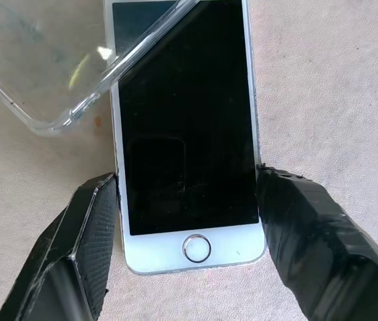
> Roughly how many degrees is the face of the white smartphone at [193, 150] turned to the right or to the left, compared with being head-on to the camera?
right by 9°
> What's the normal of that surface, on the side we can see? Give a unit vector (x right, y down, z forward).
x=0.13, y=-0.01, z=-0.99
